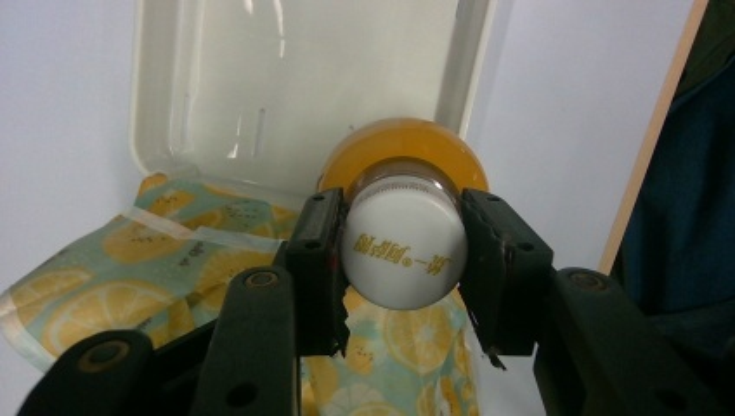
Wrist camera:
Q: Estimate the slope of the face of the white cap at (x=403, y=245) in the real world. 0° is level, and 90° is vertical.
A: 2 deg.
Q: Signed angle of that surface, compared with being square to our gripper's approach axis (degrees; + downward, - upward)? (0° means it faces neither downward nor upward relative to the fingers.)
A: -2
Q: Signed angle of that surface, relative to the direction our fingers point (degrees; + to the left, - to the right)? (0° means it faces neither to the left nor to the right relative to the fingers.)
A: 3
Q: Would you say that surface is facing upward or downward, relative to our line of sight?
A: Downward.
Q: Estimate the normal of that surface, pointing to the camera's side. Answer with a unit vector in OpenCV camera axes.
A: x=-0.05, y=0.26, z=-0.96
